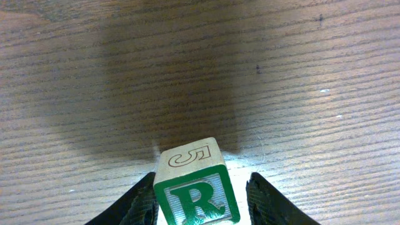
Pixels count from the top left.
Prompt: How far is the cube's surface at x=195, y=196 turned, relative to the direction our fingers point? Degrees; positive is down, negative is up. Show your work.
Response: Normal (right, down, forward): (0.06, 0.17, -0.98)
Fingers: (0.01, -0.44, 0.90)
Result: -16

